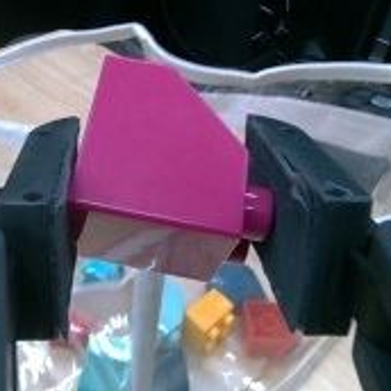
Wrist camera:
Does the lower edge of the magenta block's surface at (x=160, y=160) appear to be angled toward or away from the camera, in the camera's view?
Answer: Toward.
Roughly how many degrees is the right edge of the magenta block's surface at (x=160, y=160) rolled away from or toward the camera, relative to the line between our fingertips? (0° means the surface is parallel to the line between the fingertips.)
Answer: 6 degrees away.
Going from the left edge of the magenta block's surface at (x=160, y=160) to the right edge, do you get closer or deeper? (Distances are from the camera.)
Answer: Deeper.
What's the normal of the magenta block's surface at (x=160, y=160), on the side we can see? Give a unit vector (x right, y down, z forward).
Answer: [0.23, -0.49, -0.84]
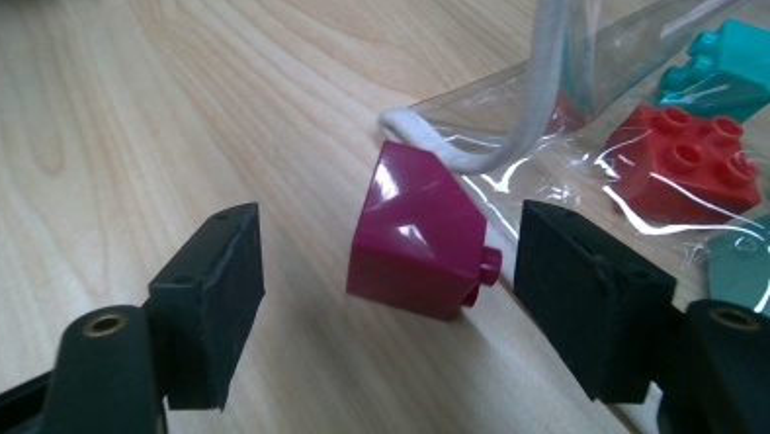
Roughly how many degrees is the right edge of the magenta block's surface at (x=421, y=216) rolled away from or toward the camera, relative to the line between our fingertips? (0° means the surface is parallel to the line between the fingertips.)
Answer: 4 degrees away.
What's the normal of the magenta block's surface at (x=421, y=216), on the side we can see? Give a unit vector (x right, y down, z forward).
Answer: [0.14, -0.48, -0.86]
